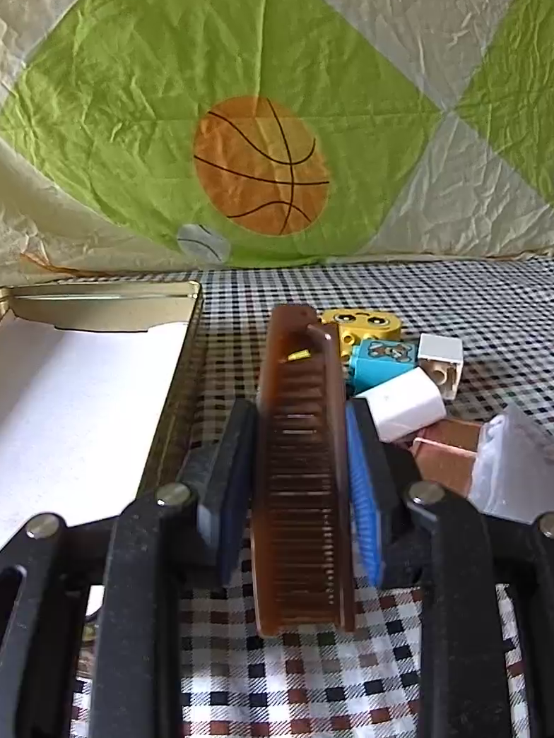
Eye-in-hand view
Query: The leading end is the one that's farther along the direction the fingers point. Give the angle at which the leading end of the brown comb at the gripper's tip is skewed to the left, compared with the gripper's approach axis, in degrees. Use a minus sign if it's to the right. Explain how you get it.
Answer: Ends: upper (x=301, y=303); lower (x=302, y=636)
Axis, lower to upper (right, down, forward): (0.03, -0.87, 0.49)
Fingers: (0.04, -0.41, 0.91)
Result: 0
